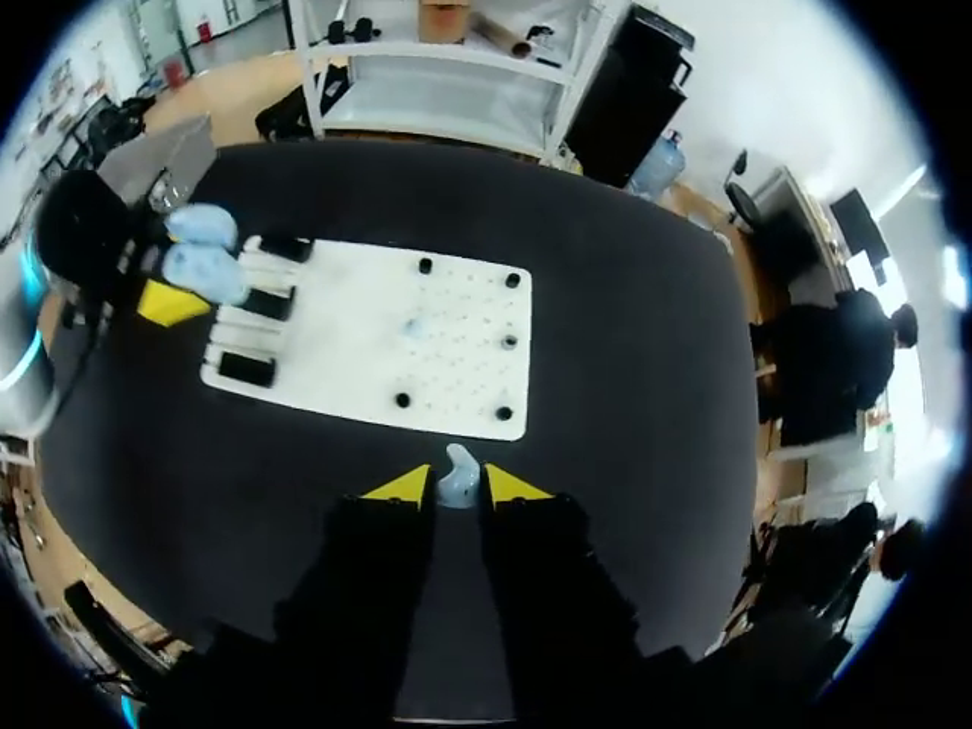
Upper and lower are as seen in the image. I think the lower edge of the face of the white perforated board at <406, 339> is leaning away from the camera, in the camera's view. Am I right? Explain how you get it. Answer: Normal (right, down, forward): x=0.21, y=-0.24, z=-0.95
Result: No.
